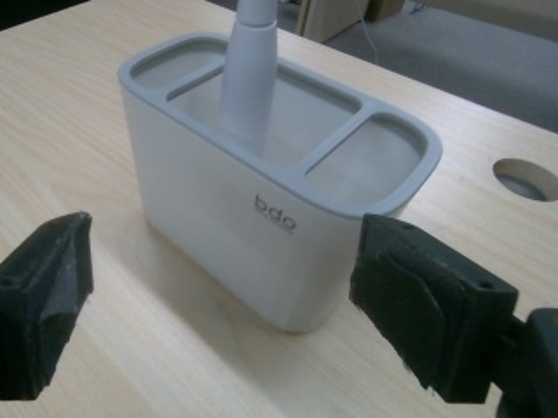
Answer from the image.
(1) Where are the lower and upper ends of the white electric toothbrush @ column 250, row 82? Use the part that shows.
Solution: column 243, row 155 and column 257, row 0
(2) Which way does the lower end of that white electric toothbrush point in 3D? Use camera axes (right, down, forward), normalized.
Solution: [-0.13, 0.72, 0.68]
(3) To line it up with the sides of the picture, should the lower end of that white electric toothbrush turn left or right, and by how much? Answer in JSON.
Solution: {"turn": "right", "degrees": 5}
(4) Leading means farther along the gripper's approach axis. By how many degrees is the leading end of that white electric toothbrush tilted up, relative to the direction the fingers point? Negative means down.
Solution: -64
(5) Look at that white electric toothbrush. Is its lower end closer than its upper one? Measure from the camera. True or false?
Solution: False.
